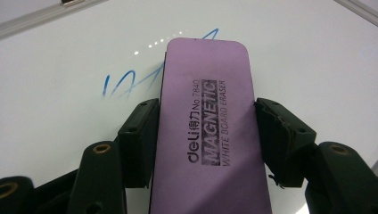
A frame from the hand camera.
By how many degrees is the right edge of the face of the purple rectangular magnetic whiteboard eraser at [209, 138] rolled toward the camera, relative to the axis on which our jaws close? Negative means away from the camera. -3
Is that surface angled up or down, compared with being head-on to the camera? Up
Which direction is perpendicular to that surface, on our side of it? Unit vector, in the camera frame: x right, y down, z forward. x=0.06, y=-0.44, z=-0.89
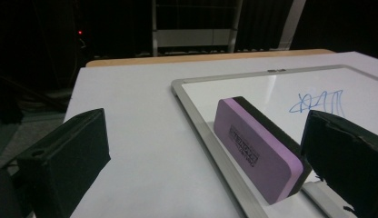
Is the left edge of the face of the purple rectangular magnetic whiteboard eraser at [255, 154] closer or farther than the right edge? Farther
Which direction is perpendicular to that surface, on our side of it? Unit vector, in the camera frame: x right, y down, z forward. x=-0.92, y=0.12, z=-0.38
